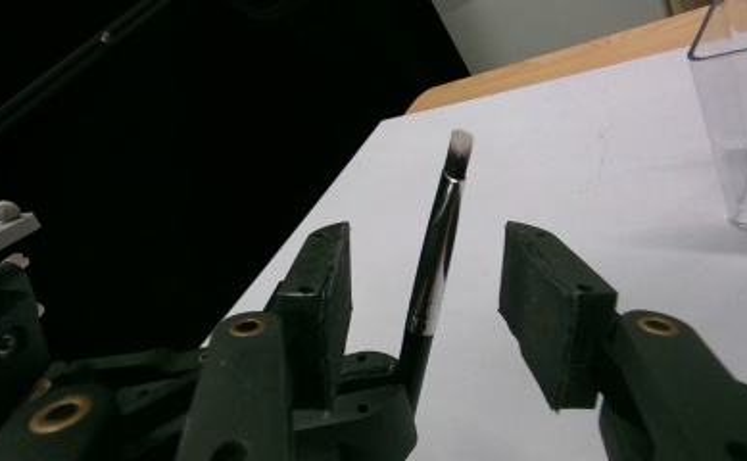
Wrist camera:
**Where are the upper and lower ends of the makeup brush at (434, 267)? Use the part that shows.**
(464, 130) and (402, 409)

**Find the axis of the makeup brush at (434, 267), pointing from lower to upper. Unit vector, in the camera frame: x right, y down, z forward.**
x=0.12, y=-0.89, z=-0.44

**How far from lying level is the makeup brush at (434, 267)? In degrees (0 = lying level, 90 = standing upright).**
45 degrees

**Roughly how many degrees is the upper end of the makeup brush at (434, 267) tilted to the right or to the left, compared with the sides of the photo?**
Right by 12 degrees

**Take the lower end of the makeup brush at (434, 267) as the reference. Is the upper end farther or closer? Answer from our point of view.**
Closer

